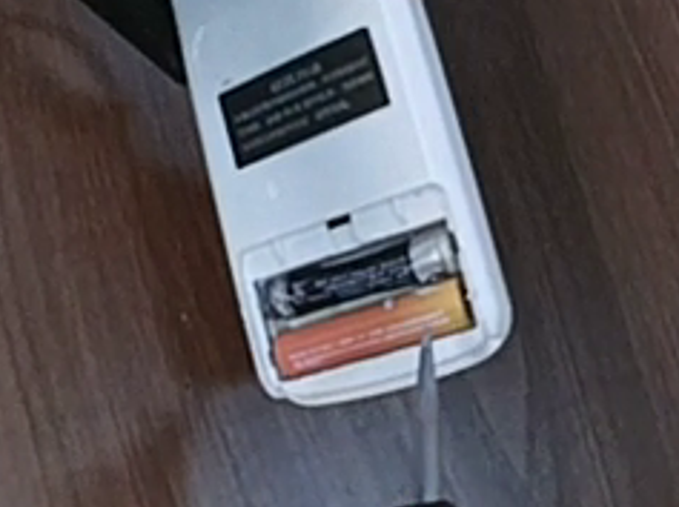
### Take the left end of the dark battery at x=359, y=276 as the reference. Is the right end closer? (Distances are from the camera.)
Yep.

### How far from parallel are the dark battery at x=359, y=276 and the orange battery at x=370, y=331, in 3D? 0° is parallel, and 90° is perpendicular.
2 degrees.

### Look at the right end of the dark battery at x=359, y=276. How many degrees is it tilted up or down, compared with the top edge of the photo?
Up by 16 degrees.

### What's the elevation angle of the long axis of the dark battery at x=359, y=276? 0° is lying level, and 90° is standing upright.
36 degrees.

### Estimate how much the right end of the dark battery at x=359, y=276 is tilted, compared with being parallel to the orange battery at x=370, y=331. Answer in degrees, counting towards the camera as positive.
0

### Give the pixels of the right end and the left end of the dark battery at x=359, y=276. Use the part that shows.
x=454, y=248 and x=264, y=303

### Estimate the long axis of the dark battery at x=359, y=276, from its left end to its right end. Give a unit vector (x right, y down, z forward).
(0.87, -0.27, -0.41)

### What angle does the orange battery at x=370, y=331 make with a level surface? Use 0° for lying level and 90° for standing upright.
36 degrees.

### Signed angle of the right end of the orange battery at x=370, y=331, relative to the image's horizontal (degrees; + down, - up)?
-17

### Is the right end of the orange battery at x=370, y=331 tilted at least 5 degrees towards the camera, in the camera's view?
Yep.

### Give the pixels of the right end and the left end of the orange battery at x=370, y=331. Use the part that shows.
x=466, y=301 and x=274, y=359

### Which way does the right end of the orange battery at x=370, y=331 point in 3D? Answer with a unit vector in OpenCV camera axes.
(0.87, -0.30, -0.41)

